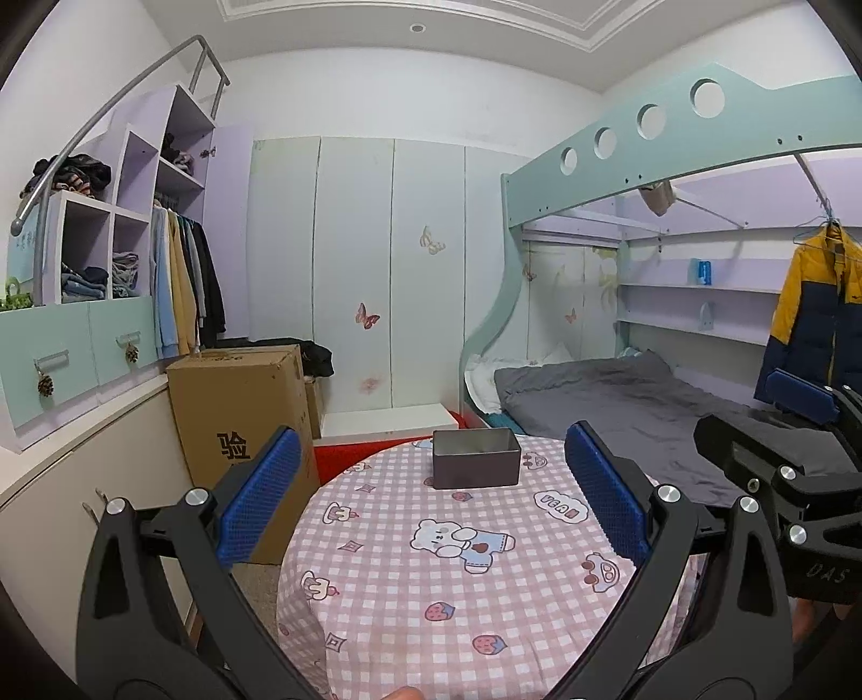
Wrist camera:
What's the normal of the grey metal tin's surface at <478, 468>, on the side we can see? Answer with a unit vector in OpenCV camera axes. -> (-0.02, 0.19, -0.98)
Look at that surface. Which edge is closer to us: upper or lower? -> the upper edge
